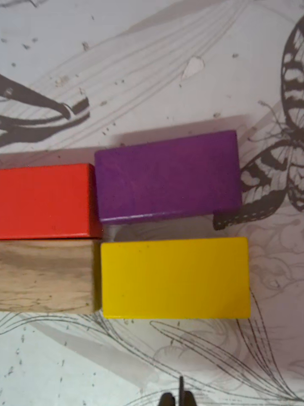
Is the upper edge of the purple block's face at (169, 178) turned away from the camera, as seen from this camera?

Yep.

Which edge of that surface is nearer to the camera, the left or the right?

The right edge.

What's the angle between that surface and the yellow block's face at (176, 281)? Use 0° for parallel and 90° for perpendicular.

2°.

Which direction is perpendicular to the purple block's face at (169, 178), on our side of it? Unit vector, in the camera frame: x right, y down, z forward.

x=-0.23, y=-0.15, z=-0.96

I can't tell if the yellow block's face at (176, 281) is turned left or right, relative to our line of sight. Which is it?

Left.

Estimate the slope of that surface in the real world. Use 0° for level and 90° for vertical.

3°.

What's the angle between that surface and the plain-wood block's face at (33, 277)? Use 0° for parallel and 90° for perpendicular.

3°.

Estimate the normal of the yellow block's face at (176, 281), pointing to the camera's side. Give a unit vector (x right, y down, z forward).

x=-0.23, y=-0.18, z=-0.95

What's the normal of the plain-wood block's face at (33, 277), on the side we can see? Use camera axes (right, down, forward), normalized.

x=-0.23, y=-0.13, z=-0.96

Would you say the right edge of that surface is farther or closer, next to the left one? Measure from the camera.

Closer.

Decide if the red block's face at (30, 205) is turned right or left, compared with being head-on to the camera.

Left.

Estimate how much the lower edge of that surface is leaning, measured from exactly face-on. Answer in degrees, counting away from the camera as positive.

-7

